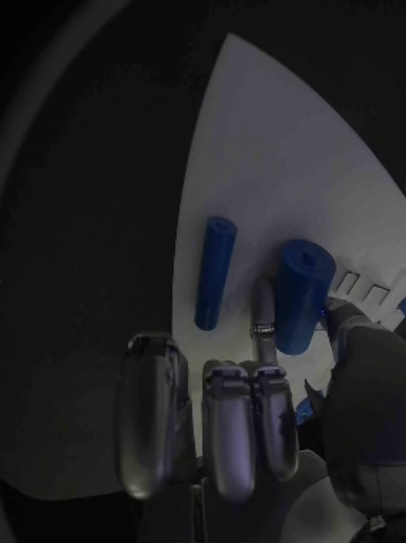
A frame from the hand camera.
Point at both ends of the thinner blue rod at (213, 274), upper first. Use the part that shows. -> (224, 217) and (204, 330)
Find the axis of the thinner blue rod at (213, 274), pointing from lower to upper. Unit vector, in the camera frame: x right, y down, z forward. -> x=0.15, y=-0.83, z=-0.54
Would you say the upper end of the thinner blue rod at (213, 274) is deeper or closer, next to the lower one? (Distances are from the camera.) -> Closer
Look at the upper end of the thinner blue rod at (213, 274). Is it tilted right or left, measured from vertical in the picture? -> Right
